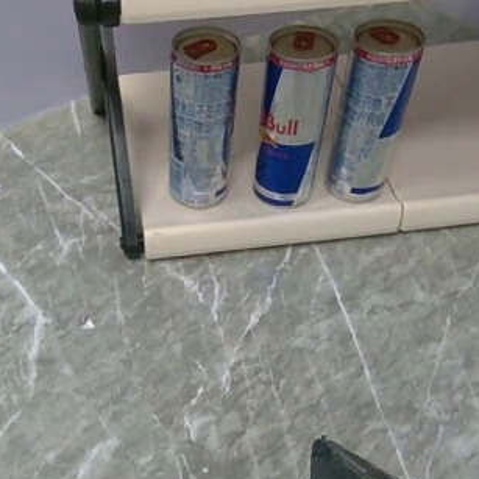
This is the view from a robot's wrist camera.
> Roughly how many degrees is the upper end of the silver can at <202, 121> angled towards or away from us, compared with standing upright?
4 deg away from us
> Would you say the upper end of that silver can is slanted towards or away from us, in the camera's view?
towards us
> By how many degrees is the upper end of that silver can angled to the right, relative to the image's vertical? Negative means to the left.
4
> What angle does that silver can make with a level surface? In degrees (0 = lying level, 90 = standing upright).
86 deg
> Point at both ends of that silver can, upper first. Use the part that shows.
<208, 27> and <197, 207>
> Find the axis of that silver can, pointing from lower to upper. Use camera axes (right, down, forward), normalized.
(0.10, -0.75, -0.66)
